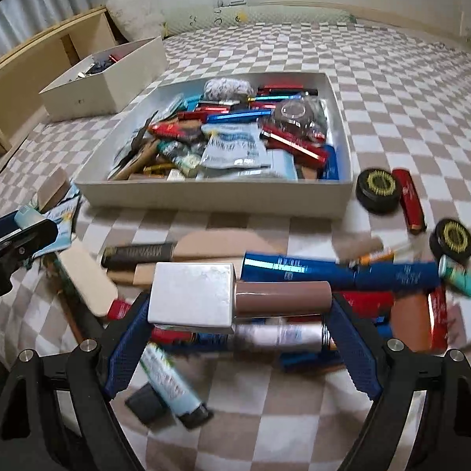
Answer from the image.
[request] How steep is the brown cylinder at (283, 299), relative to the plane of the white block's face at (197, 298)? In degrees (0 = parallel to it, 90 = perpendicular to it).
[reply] 3 deg
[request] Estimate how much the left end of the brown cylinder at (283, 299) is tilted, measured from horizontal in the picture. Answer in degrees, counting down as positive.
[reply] 5
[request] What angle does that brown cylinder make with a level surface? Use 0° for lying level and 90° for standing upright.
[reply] 7 deg
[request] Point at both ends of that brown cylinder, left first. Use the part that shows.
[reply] (234, 302) and (331, 294)
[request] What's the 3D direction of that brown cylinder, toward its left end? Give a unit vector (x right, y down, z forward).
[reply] [-1.00, 0.04, 0.01]
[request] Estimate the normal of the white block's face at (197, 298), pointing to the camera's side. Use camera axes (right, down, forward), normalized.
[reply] [-0.08, -0.55, -0.83]
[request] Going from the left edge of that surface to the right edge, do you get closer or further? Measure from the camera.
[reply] closer
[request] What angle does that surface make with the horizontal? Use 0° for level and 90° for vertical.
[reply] 4 deg
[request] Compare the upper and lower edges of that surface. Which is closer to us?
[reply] lower
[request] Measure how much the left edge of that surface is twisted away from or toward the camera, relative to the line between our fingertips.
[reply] away by 4 deg
